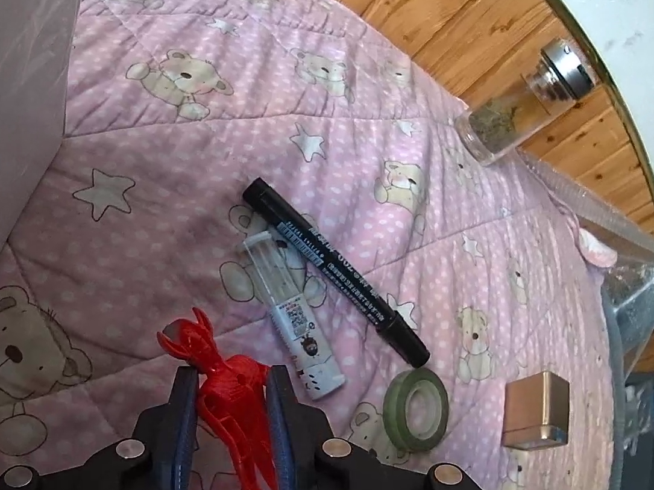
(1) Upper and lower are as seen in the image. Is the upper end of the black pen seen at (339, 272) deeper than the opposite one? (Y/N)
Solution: N
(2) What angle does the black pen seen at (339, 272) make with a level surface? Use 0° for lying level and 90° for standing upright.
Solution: 1 degree
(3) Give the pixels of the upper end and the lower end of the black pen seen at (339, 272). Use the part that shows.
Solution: (249, 185) and (424, 363)
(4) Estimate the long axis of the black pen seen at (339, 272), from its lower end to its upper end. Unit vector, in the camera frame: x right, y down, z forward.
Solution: (-0.71, -0.69, -0.15)
